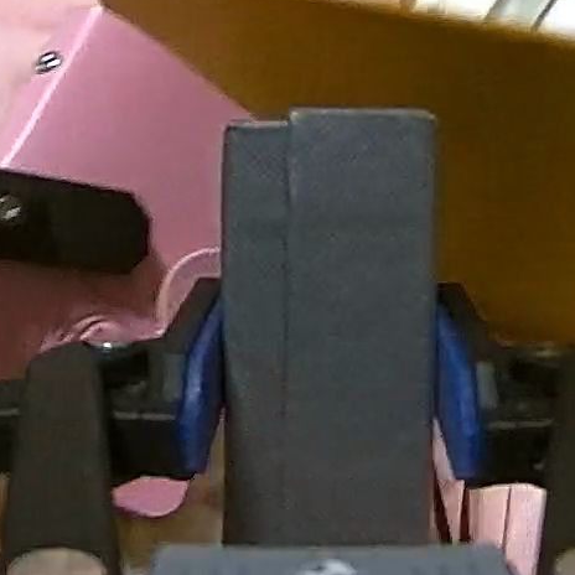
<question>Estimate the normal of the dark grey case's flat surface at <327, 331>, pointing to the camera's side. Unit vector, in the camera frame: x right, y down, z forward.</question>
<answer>x=-0.06, y=0.00, z=-1.00</answer>
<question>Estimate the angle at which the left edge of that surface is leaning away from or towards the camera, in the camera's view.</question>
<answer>1 deg away</answer>
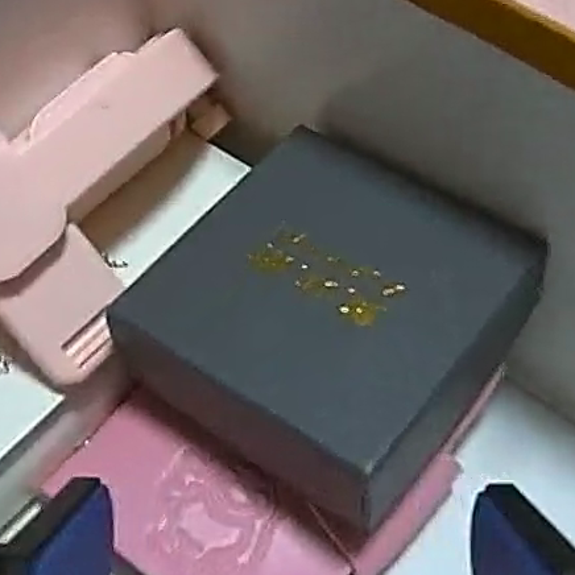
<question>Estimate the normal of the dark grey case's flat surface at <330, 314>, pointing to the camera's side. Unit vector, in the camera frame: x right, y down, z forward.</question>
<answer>x=-0.07, y=-0.61, z=-0.79</answer>
